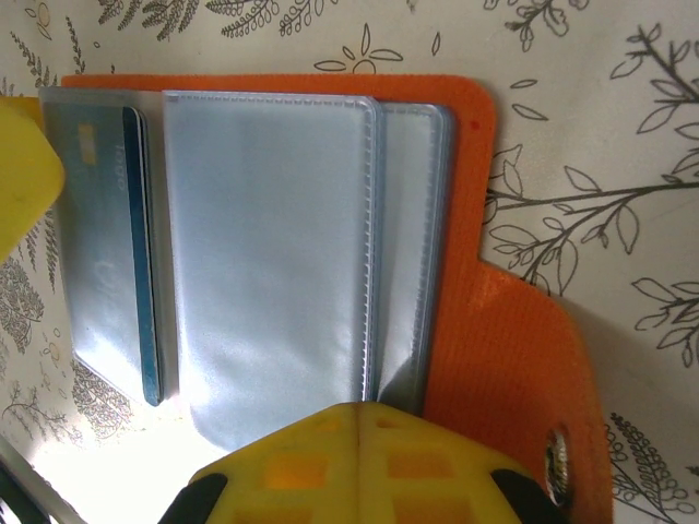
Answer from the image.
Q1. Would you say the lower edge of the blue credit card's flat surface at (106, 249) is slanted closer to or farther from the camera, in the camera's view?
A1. Farther from the camera.

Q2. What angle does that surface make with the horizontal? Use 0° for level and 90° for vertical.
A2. 2 degrees.

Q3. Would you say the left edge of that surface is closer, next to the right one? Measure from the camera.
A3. No.

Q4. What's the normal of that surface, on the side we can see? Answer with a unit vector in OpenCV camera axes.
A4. [-0.55, 0.25, -0.79]

